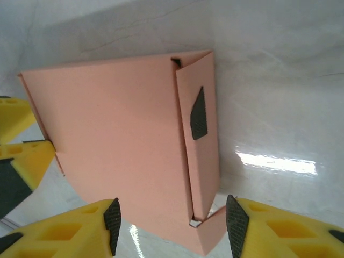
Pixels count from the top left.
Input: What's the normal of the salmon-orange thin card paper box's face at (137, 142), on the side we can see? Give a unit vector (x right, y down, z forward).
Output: x=-0.49, y=0.41, z=-0.76
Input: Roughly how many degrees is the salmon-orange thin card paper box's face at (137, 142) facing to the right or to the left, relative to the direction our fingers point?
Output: 30 degrees to the left.
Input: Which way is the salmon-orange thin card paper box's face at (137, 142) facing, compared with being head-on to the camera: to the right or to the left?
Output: To the left.
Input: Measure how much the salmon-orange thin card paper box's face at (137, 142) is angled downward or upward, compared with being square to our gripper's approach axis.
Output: 2 degrees downward.
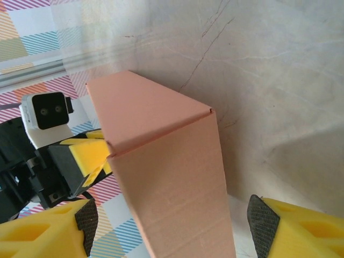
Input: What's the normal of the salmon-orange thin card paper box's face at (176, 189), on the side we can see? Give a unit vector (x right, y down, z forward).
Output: x=0.39, y=0.34, z=-0.86
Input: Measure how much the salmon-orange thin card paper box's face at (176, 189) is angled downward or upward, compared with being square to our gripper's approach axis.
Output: 4 degrees upward.
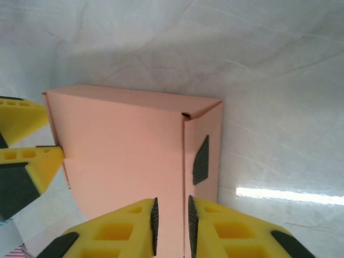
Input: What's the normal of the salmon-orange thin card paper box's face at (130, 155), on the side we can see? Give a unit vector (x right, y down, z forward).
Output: x=-0.55, y=0.30, z=-0.78
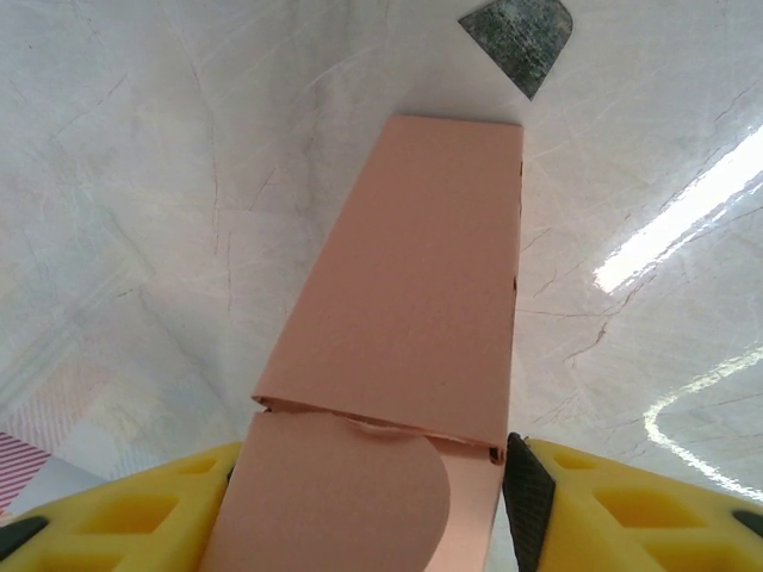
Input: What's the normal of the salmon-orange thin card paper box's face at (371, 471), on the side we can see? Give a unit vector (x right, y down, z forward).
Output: x=-0.07, y=-0.65, z=-0.76
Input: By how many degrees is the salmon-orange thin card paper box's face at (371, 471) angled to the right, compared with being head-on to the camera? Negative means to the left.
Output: -6
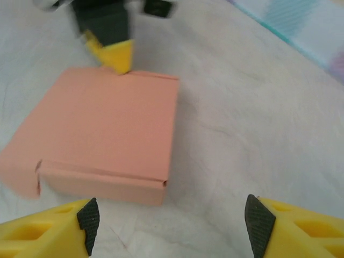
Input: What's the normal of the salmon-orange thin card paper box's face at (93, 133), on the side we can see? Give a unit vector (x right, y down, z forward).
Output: x=0.12, y=-0.63, z=-0.77
